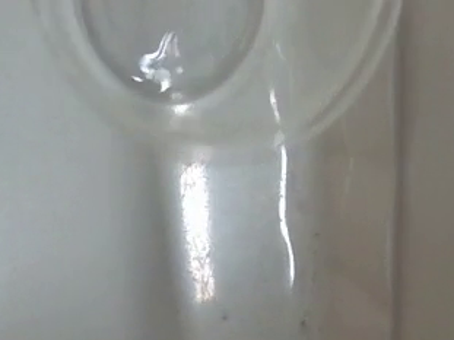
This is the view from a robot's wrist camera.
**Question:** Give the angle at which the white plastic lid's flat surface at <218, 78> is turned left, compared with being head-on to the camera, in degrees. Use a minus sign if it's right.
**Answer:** -10

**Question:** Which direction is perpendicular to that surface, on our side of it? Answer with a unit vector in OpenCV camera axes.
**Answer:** [0.18, 0.14, -0.97]

